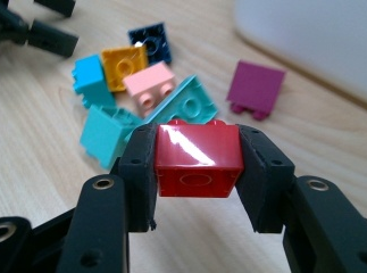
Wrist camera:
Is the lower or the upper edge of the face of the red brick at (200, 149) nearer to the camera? Lower.
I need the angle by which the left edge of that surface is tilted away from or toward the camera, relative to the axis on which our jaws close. 0 deg.
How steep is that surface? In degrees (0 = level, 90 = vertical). 8 deg.
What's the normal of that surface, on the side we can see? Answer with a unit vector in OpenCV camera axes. [0.04, -0.53, -0.84]
